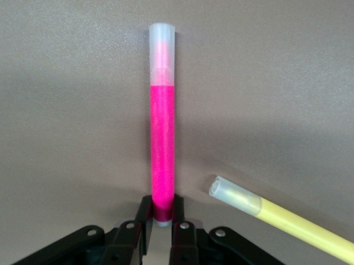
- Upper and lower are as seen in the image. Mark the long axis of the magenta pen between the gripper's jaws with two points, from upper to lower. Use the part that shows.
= <161, 22> and <163, 226>
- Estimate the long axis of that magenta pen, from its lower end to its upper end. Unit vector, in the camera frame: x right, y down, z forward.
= [0.01, -0.98, -0.19]
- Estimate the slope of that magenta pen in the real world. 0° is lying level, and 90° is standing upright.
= 1 degree
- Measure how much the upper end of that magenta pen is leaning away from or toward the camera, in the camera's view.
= Toward by 11 degrees
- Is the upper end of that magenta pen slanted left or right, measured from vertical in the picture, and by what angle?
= 0 degrees
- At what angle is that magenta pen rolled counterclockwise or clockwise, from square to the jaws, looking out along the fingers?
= Clockwise by 1 degree
